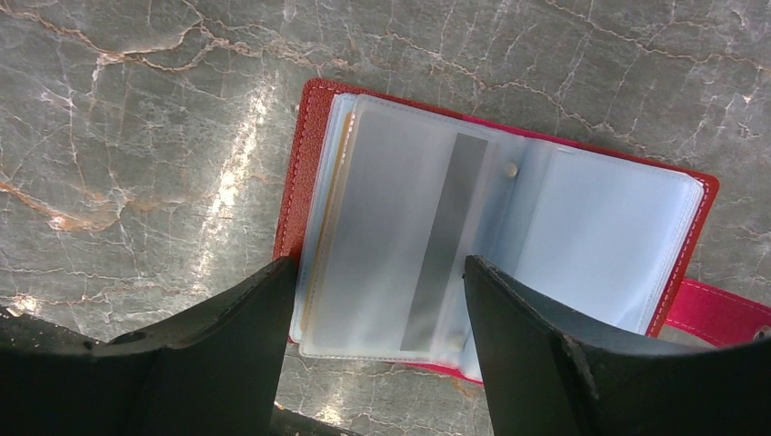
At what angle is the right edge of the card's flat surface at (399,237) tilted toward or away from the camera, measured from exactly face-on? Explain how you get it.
Normal (right, down, forward): [0.20, 0.25, -0.95]
Result: 14 deg away from the camera

